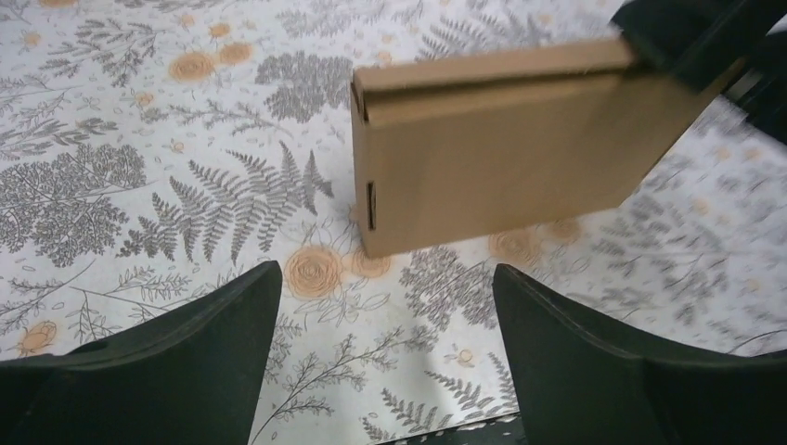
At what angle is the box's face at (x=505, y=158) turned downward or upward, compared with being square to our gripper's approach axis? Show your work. Normal (right, down, forward): x=0.22, y=0.82, z=-0.52
Fingers: x=0.00, y=-0.76, z=0.65
Result: down by 8 deg
